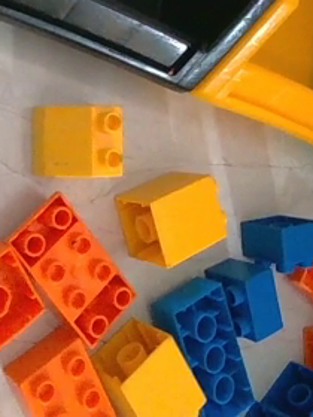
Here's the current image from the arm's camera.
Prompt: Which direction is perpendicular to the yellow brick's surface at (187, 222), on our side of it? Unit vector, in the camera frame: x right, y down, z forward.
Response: (0.58, 0.09, -0.81)

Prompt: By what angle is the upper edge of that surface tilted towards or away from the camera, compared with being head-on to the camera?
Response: 7 degrees towards

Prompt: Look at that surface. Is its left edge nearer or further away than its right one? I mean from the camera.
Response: Nearer

